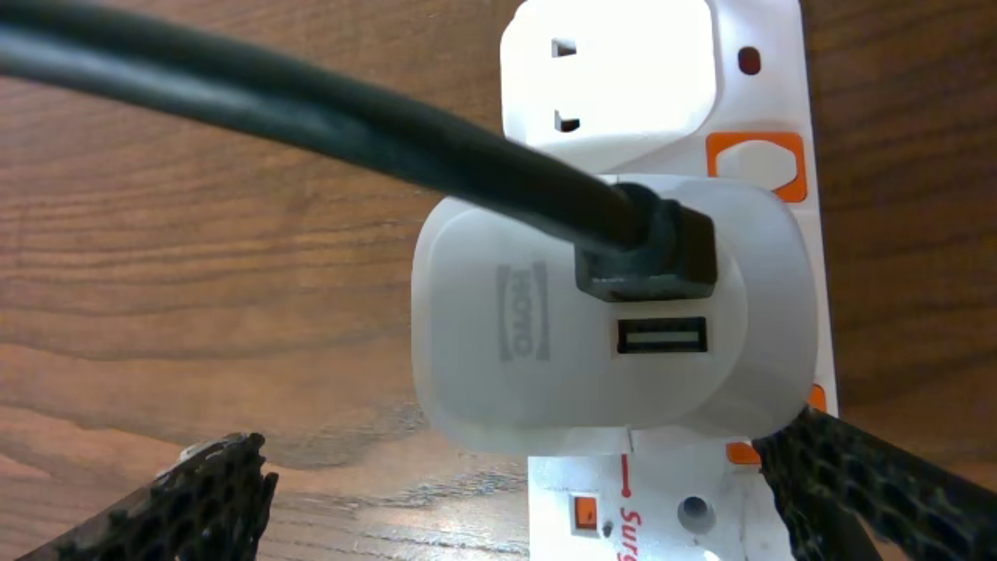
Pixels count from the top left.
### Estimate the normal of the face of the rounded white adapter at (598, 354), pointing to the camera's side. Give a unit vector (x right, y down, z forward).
(-0.26, -0.06, -0.96)

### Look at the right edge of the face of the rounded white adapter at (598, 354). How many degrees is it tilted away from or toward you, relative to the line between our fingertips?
toward by 15°

